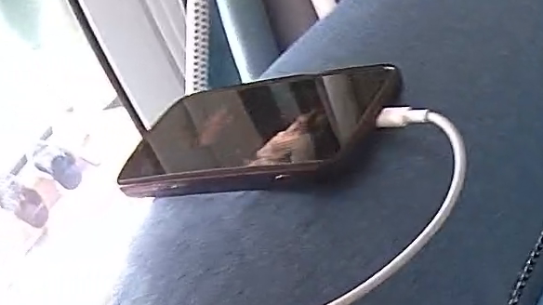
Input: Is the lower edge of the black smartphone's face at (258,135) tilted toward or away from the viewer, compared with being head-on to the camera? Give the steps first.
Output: Normal (right, down, forward): [-0.43, -0.76, -0.49]
Result: Toward.
